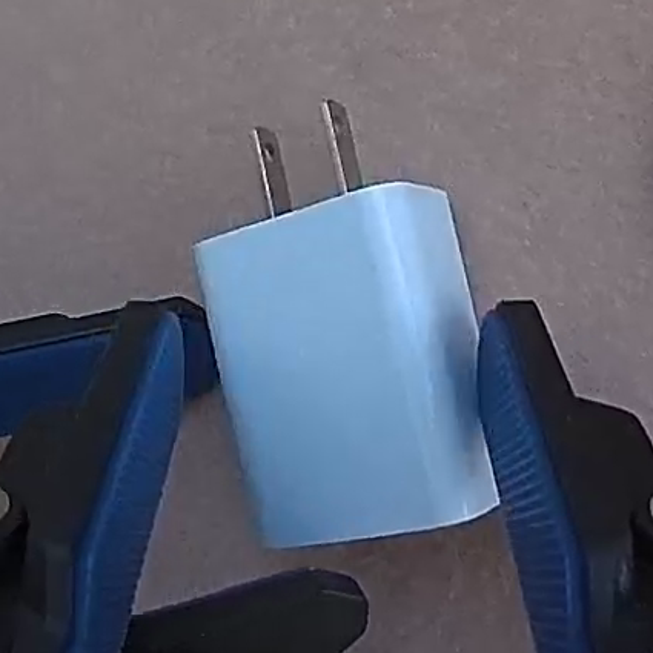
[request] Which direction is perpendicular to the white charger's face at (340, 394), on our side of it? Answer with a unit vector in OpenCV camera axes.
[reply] x=-0.44, y=0.06, z=-0.90
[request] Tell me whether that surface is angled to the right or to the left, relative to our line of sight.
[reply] Left
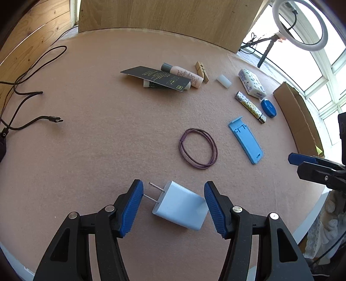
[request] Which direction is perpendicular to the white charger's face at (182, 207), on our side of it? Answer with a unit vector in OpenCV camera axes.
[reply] x=0.25, y=-0.37, z=-0.90
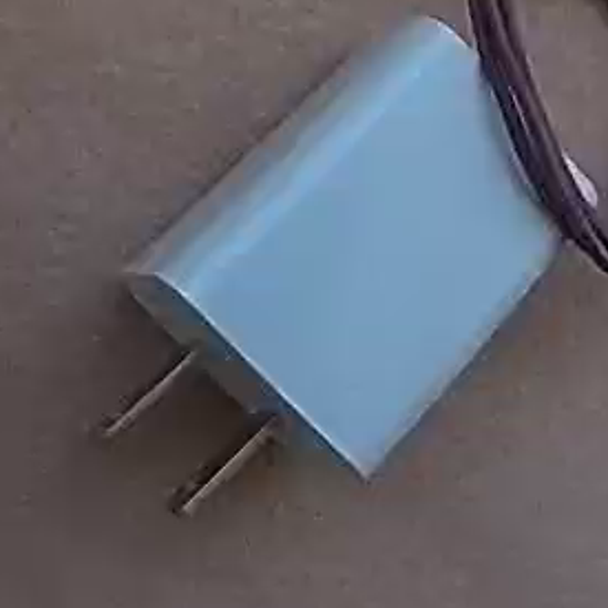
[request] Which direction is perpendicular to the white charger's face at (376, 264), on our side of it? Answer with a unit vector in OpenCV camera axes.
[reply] x=0.39, y=0.05, z=-0.92
